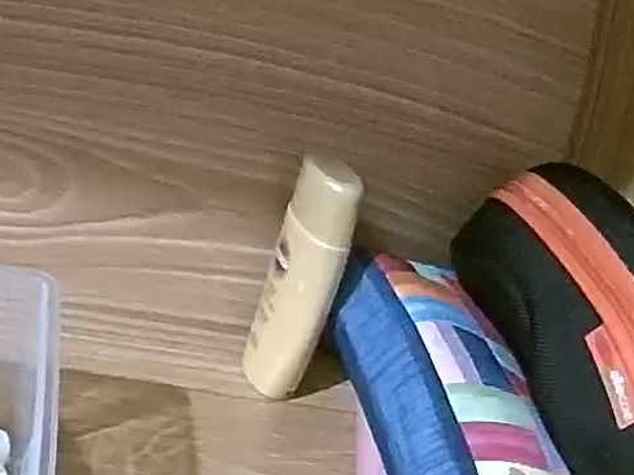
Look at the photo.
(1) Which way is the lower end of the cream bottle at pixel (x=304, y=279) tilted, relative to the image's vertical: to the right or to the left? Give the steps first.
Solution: Ends: lower (x=263, y=395); upper (x=337, y=160)
Result: left
